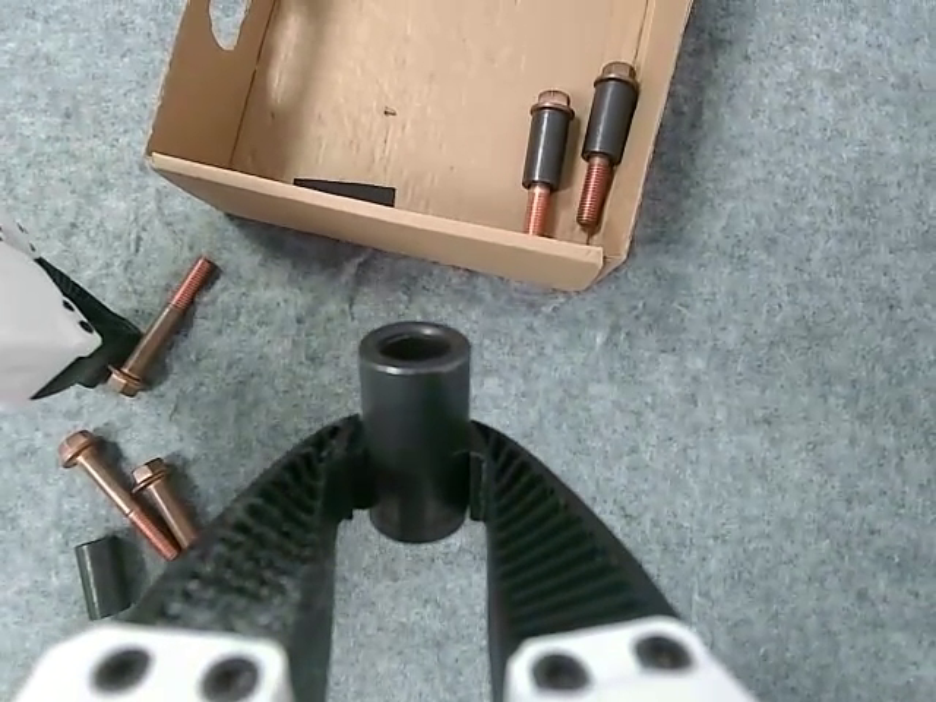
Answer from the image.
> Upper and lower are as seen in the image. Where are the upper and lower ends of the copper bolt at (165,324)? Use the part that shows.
(209,260) and (118,392)
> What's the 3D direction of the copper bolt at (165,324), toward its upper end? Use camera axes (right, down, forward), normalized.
[0.52, -0.85, 0.12]
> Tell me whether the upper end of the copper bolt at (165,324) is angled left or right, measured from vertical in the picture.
right
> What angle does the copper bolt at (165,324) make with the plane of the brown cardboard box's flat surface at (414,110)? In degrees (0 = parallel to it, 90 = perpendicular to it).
5°
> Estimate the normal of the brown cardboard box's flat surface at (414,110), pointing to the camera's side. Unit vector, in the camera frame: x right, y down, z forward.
[-0.07, -0.09, -0.99]
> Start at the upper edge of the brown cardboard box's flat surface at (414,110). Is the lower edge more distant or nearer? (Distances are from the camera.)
nearer
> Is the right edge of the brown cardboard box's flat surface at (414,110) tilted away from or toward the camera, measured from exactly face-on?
toward
